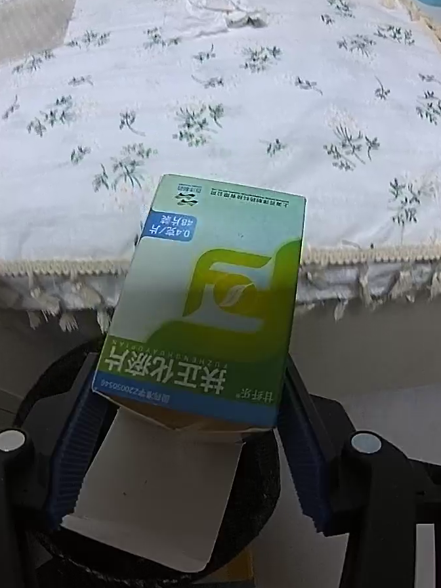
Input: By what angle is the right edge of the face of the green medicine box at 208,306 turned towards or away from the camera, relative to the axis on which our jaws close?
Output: towards by 4 deg
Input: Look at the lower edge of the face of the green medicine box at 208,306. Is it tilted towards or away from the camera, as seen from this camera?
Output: towards
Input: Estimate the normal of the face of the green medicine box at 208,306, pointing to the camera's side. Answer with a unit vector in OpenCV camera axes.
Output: [-0.01, -0.41, -0.91]
